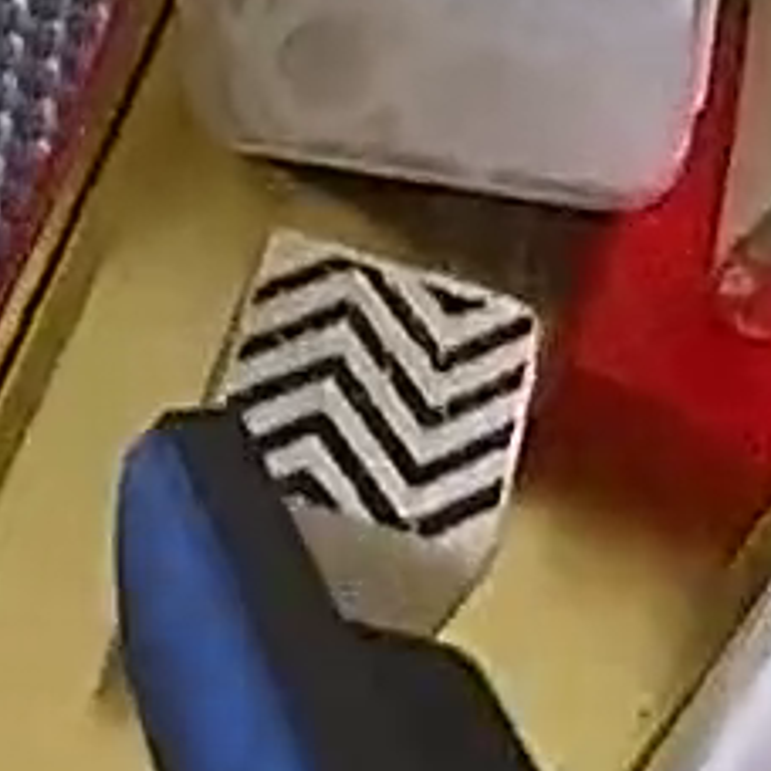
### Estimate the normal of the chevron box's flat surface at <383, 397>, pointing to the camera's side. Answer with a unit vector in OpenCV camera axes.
x=0.17, y=-0.53, z=-0.83

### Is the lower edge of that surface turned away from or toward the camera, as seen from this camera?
toward

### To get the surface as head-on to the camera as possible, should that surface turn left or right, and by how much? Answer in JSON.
{"turn": "left", "degrees": 12}

